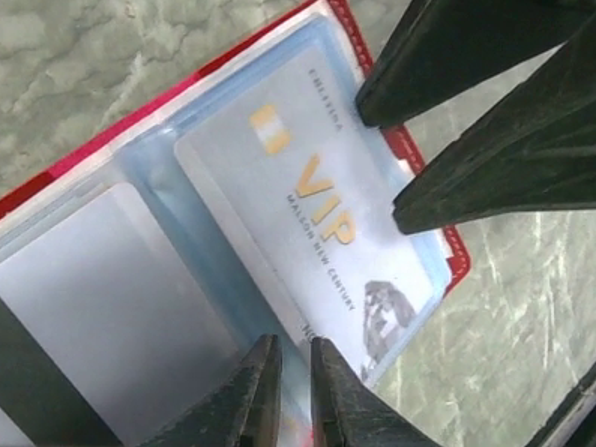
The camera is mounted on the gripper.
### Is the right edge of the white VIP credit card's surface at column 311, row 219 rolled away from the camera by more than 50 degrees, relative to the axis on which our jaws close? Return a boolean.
False

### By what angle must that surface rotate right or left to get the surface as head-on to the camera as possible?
Turn it 39 degrees left.

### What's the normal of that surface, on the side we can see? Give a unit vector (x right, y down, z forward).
x=0.61, y=-0.01, z=-0.79

